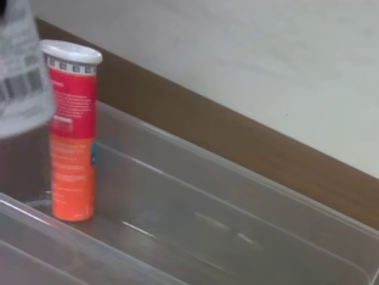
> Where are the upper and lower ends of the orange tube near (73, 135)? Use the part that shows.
(75, 44) and (71, 221)
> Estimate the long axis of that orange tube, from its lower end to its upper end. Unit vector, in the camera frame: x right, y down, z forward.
[0.17, -0.89, -0.42]
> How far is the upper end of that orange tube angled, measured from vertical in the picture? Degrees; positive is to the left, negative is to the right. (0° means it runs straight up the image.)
-1
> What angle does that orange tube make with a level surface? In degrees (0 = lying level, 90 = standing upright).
89°
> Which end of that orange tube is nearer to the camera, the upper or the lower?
the upper end
